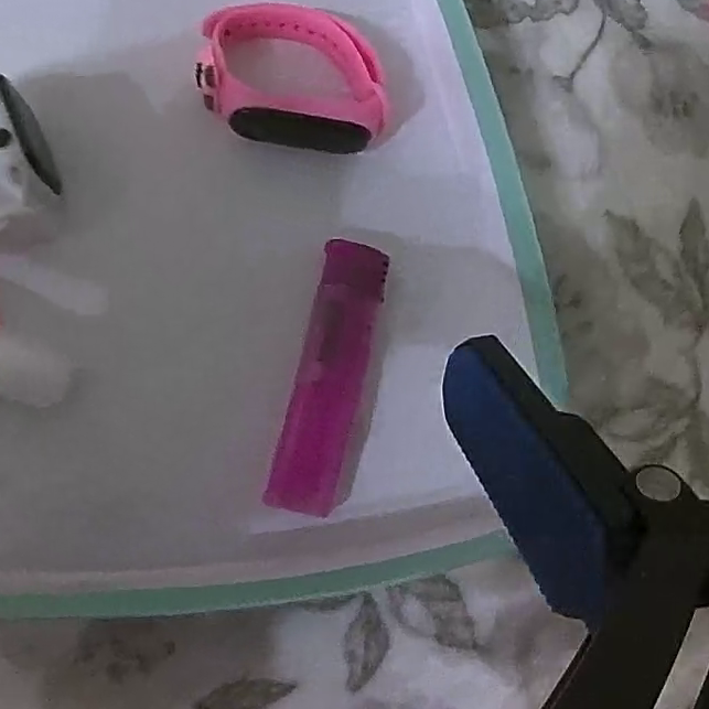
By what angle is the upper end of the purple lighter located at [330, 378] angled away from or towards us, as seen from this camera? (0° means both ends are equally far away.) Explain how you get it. Ends: upper [360, 242]; lower [294, 511]
Axis, lower to upper (right, down, forward): x=0.20, y=-0.97, z=0.16
Result: 7° away.
